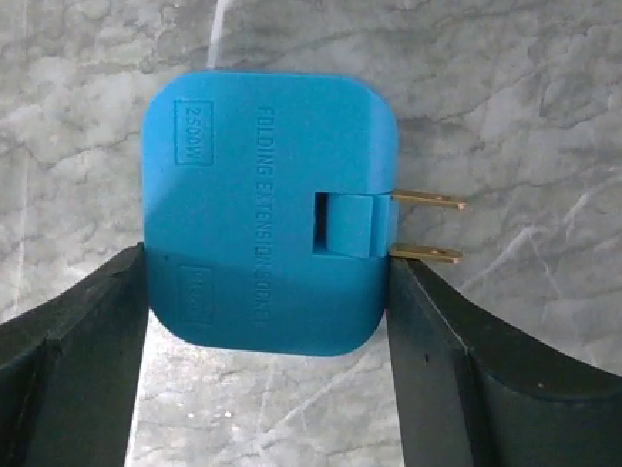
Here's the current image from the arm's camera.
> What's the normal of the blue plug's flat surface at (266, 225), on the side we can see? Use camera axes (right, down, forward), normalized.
(-0.08, 0.23, -0.97)
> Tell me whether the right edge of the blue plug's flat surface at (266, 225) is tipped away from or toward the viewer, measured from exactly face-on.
Toward.
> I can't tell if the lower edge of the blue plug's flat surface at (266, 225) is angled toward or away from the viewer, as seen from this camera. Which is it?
Away.
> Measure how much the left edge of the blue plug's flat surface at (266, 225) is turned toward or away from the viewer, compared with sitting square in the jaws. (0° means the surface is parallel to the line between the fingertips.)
6° away.
